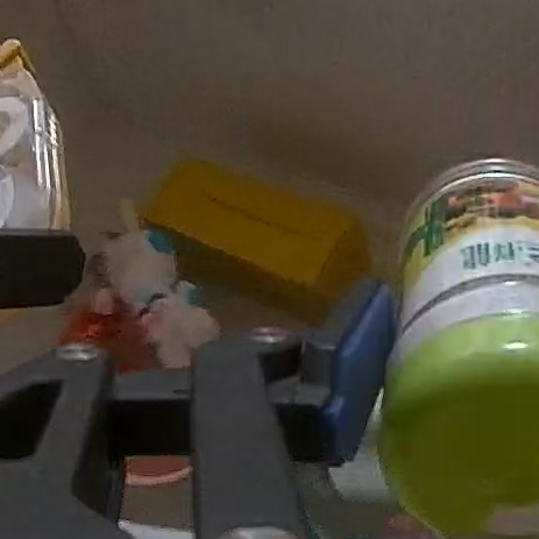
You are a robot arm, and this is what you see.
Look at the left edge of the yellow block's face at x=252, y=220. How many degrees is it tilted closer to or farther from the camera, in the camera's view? 20° farther
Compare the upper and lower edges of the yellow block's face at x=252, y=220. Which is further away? upper
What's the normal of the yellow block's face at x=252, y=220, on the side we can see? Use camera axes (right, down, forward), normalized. (-0.29, -0.41, -0.86)
